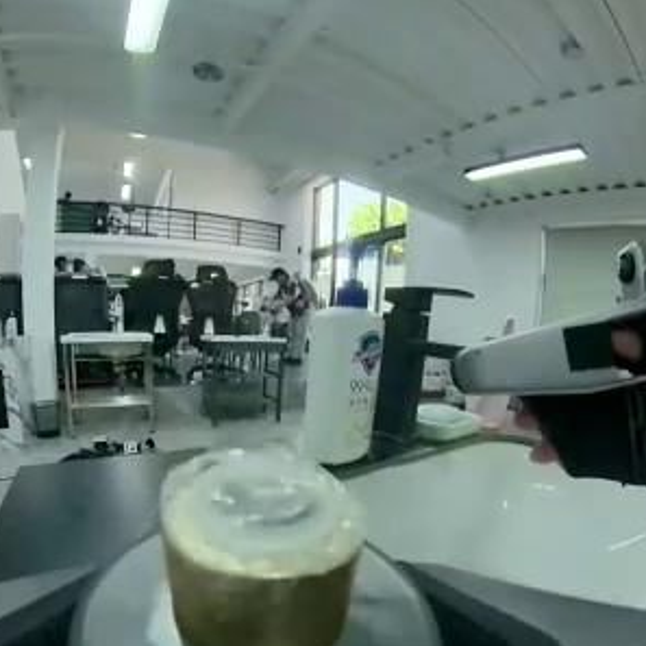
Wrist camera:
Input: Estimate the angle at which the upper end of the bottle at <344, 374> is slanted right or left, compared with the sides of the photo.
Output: 4 degrees right
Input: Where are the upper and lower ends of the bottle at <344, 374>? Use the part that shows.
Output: <349, 281> and <336, 465>
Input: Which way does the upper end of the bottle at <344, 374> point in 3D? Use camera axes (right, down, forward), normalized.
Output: [0.05, -1.00, 0.03]
